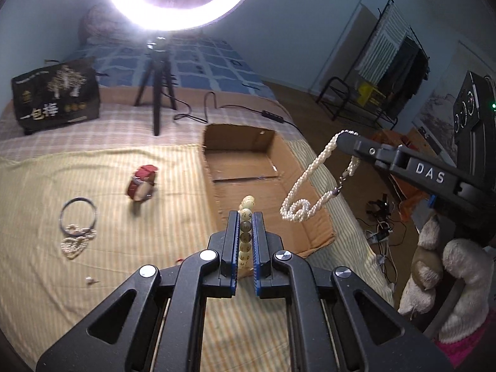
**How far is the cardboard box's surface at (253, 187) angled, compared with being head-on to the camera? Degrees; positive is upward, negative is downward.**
38

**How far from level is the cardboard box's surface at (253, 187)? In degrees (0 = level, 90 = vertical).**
2 degrees

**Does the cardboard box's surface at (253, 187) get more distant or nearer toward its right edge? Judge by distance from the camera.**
more distant

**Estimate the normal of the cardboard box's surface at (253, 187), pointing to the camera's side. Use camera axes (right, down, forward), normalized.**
(0.34, -0.58, -0.74)

